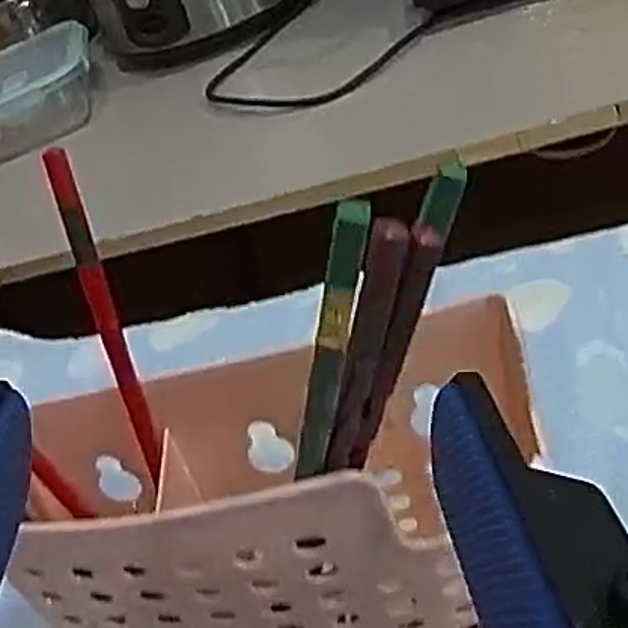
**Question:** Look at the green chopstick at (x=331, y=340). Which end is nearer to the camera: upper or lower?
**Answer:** Upper

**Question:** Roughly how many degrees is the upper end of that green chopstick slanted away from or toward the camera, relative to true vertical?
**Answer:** Toward by 13°

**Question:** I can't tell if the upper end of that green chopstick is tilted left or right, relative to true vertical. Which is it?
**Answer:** Right

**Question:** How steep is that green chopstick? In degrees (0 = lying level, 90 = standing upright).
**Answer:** 66°

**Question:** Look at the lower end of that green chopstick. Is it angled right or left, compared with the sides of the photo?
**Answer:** Left

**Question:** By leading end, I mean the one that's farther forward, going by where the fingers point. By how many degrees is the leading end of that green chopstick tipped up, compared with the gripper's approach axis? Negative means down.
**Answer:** -68

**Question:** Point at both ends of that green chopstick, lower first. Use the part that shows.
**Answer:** (x=306, y=480) and (x=355, y=199)

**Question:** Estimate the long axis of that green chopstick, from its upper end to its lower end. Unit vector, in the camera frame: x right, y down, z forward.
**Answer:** [-0.10, 0.69, 0.71]

